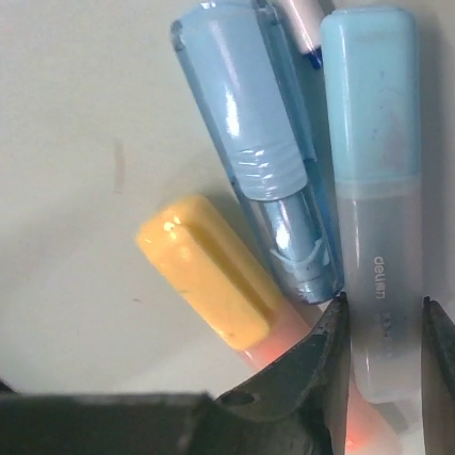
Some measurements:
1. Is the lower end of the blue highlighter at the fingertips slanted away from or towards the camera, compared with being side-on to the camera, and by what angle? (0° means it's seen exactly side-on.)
away by 24°
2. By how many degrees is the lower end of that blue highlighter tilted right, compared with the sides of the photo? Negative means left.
2
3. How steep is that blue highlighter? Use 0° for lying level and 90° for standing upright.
1°
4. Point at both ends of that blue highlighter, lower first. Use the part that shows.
(389, 401) and (373, 7)
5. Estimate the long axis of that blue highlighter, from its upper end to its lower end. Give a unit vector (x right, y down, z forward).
x=0.16, y=0.93, z=0.34
